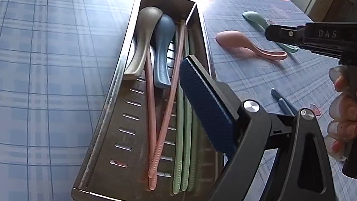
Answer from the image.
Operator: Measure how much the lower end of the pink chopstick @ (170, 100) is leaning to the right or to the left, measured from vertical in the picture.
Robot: 12 degrees left
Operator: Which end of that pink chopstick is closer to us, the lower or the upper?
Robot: Lower
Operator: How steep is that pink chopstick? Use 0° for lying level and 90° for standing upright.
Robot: 0 degrees
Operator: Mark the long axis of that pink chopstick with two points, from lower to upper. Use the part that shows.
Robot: (149, 178) and (183, 20)
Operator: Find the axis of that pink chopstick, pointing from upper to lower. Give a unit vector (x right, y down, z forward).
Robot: x=-0.10, y=0.75, z=-0.66
